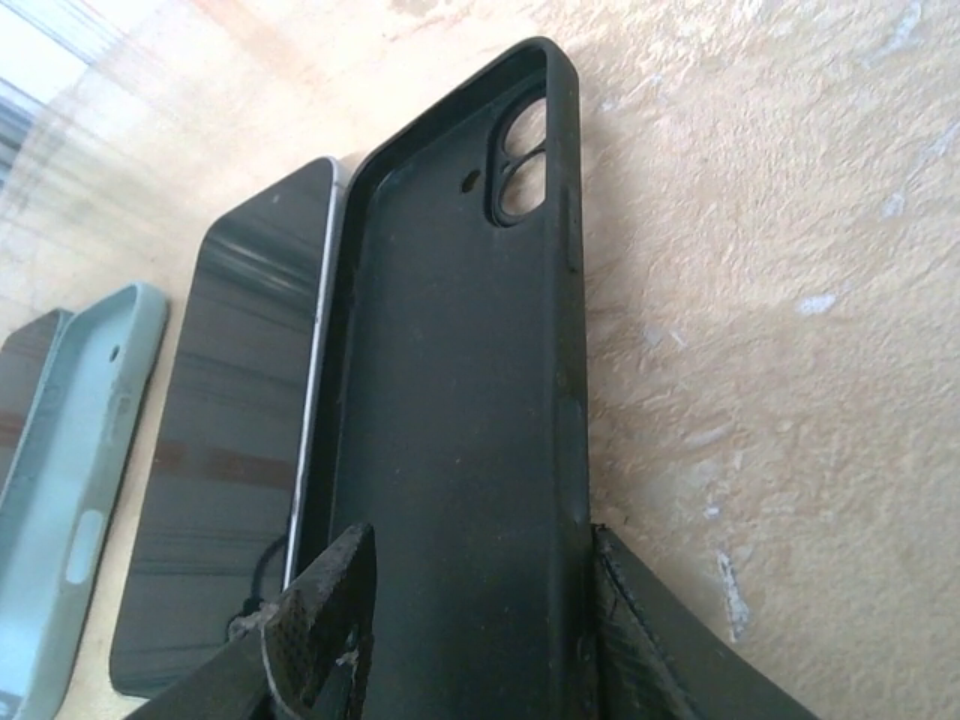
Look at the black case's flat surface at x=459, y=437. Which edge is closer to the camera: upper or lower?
lower
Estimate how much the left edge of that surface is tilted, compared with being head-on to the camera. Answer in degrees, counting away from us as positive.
41
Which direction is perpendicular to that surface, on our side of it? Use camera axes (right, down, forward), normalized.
[-0.62, -0.31, -0.72]
